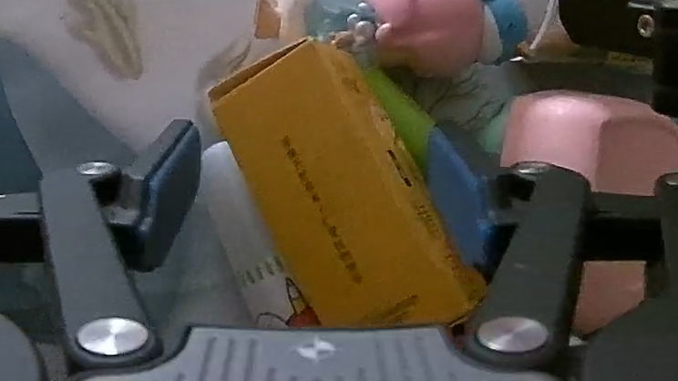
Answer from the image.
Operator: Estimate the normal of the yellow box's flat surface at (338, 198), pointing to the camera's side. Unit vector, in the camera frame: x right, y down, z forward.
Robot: x=-0.28, y=0.01, z=-0.96
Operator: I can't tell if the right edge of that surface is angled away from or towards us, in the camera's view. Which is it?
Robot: Towards
